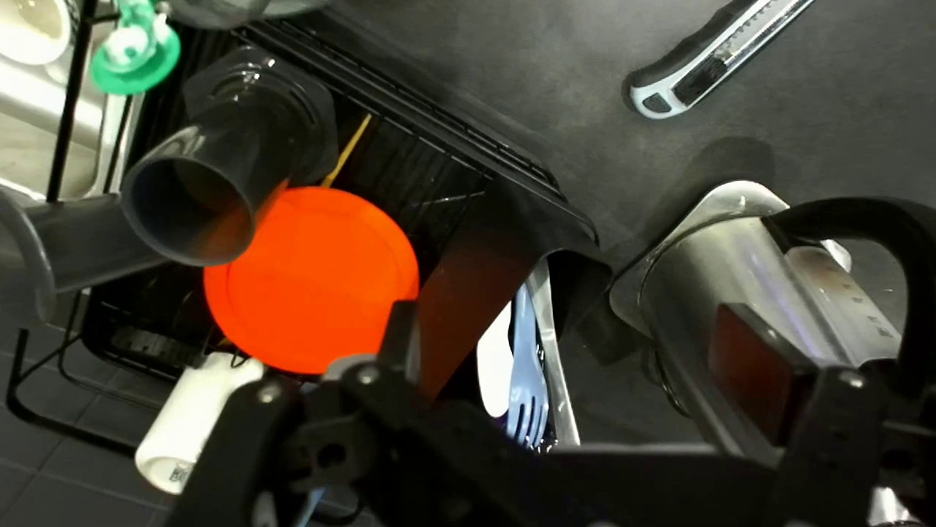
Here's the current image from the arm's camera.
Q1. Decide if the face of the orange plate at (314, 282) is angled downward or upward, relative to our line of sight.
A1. Downward.

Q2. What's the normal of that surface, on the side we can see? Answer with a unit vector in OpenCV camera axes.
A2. x=0.20, y=0.48, z=-0.85

